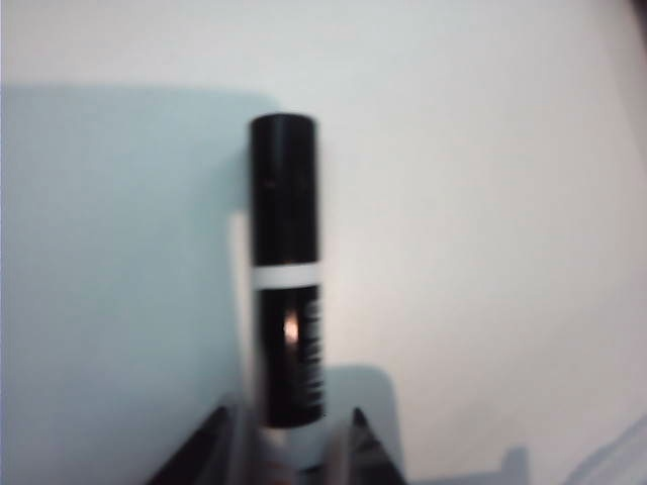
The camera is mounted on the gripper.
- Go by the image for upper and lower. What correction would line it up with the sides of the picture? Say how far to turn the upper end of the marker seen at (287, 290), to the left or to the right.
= Turn it 2° right.
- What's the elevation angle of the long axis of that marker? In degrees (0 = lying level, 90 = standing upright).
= 0°.
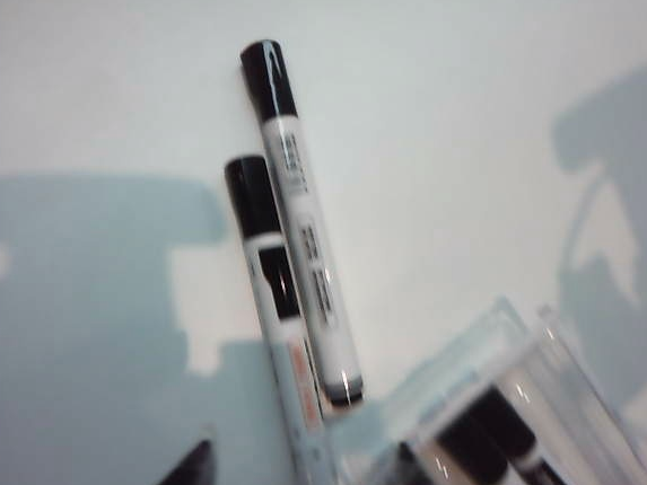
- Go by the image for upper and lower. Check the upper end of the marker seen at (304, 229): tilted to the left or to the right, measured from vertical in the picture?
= Left.
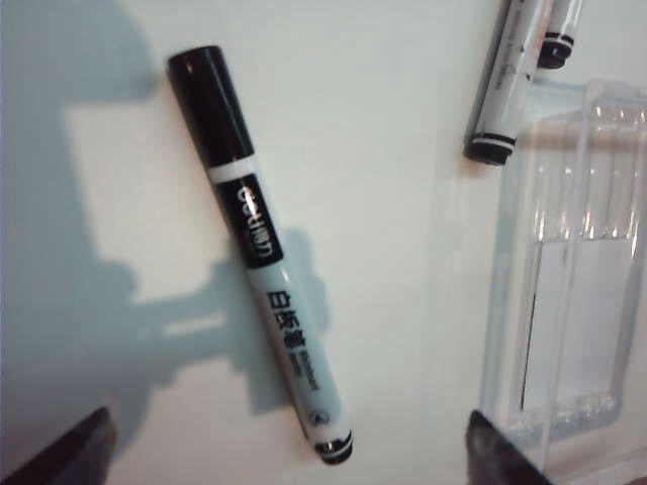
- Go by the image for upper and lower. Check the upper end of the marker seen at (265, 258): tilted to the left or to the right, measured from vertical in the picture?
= Left.
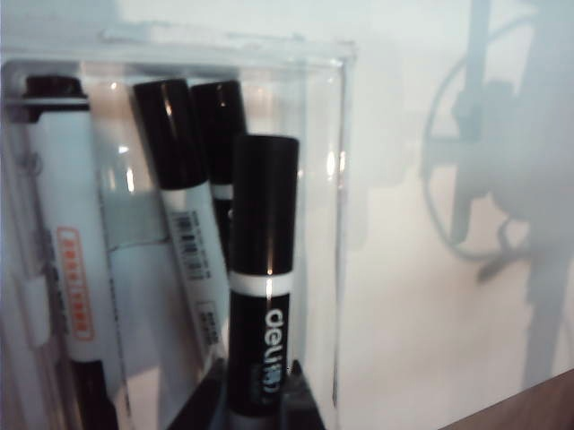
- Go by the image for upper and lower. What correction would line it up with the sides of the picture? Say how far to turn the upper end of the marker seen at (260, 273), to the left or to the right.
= Turn it 3° left.
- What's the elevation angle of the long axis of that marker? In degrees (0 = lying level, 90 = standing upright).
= 7°.
